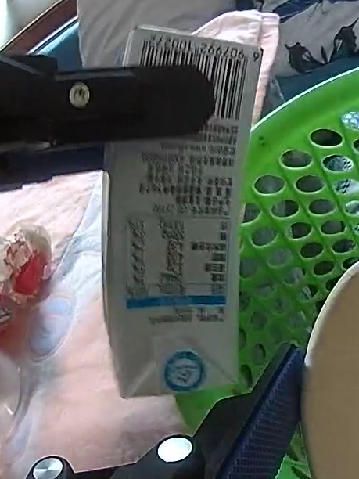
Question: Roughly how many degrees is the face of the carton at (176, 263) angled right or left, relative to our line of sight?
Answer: right by 8 degrees

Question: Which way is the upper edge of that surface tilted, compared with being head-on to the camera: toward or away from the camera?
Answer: toward the camera

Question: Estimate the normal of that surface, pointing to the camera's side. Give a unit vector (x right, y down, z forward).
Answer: [0.13, 0.32, -0.94]

